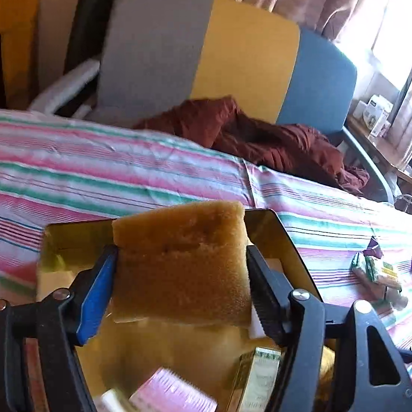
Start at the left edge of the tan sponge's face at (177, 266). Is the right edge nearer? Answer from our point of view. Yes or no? yes
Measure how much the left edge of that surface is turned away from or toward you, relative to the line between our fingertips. away from me by 14°
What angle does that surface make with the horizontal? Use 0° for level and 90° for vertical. 34°
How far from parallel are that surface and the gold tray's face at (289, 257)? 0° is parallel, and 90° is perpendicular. 57°
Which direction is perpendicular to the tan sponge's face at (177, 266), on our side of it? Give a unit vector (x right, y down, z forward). (-0.12, -0.27, -0.95)
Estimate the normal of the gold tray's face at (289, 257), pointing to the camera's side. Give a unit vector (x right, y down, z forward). (-0.88, 0.03, -0.47)
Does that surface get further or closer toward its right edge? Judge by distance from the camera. closer
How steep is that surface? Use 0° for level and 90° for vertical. 86°
